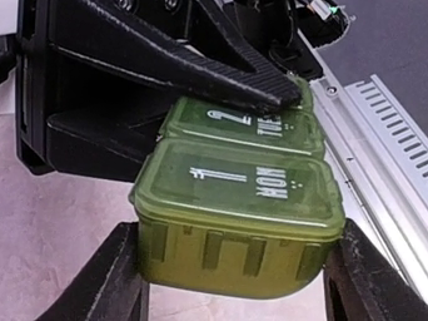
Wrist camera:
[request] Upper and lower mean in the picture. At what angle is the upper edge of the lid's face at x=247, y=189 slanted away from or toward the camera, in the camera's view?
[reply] Away by 54 degrees.
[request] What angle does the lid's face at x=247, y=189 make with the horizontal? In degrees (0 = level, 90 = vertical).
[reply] 27 degrees.
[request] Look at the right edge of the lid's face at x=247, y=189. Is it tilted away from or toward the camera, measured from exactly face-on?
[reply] Away.
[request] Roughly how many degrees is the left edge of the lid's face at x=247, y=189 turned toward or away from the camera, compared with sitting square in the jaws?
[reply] Toward by 11 degrees.
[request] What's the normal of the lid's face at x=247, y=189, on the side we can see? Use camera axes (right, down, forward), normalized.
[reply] [0.15, -0.83, -0.53]
